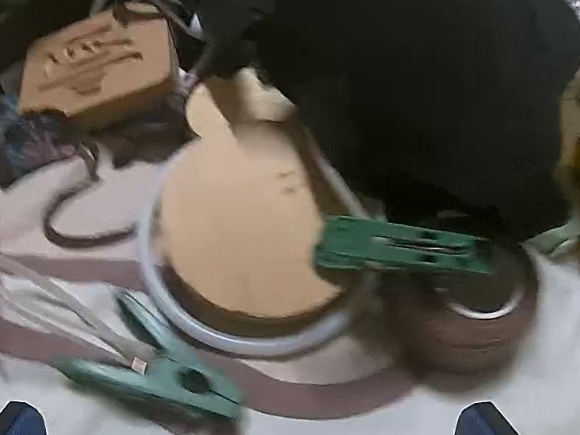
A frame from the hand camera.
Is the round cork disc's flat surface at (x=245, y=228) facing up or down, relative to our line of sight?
up
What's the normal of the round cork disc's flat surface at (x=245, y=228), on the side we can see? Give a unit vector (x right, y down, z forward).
[0.07, -0.38, -0.92]
